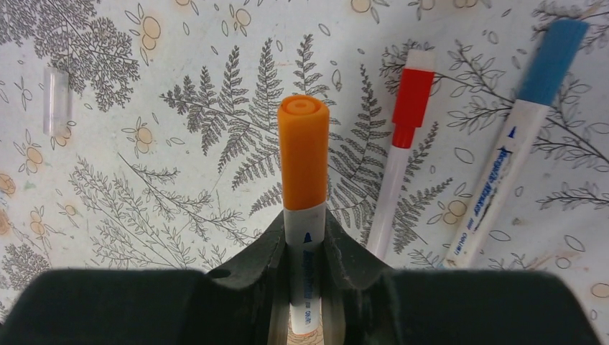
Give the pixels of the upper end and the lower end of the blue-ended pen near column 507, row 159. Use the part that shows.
column 572, row 19 and column 453, row 273
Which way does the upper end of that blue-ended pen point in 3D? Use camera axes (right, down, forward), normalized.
x=0.21, y=-0.92, z=-0.34
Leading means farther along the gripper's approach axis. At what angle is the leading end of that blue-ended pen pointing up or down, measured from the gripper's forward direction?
up by 61 degrees
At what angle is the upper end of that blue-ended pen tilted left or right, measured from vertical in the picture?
right by 25 degrees
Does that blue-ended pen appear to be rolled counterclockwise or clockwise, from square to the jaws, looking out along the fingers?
clockwise
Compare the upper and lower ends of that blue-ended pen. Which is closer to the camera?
upper
